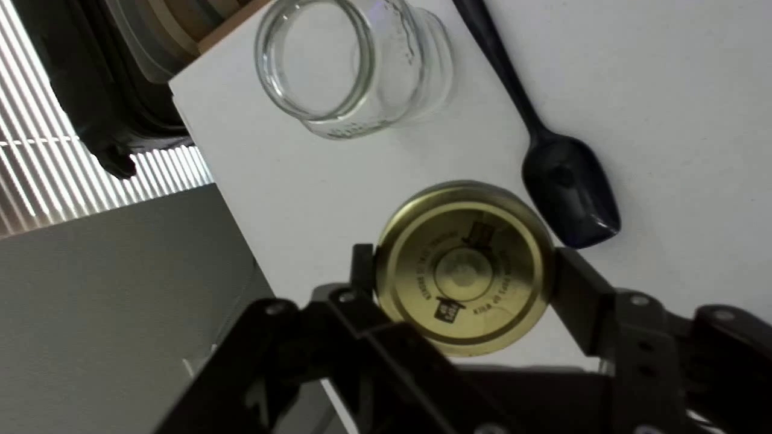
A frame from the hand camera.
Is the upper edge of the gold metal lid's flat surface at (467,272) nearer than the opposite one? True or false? True
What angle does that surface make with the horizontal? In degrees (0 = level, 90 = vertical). 19 degrees
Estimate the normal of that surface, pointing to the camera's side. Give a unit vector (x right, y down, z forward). [-0.05, 0.14, -0.99]
